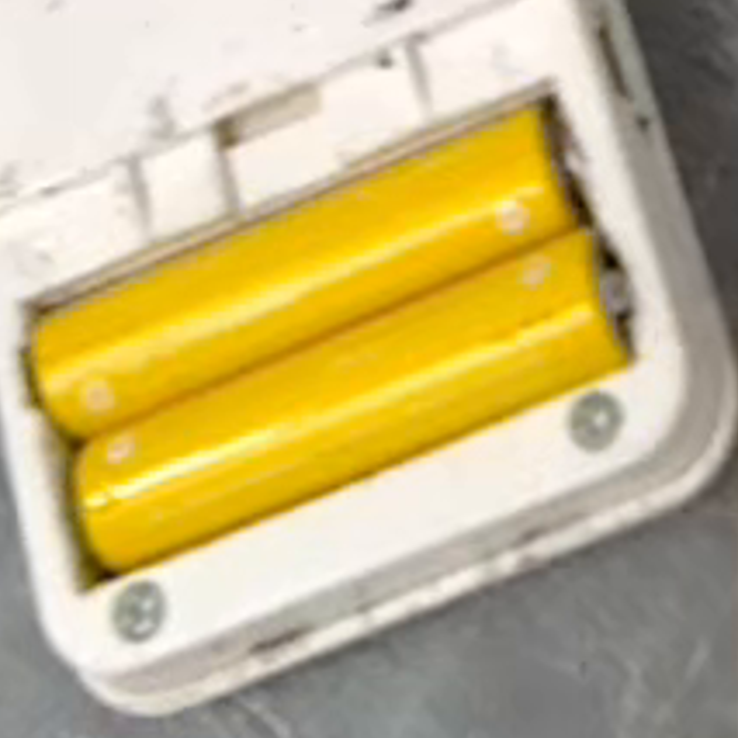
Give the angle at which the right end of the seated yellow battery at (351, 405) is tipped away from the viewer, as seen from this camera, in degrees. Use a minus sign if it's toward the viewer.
-17
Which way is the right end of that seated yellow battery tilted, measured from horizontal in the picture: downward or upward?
up
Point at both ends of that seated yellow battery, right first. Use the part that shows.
(612, 291) and (74, 526)
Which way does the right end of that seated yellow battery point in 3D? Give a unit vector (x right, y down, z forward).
[0.89, -0.35, -0.28]
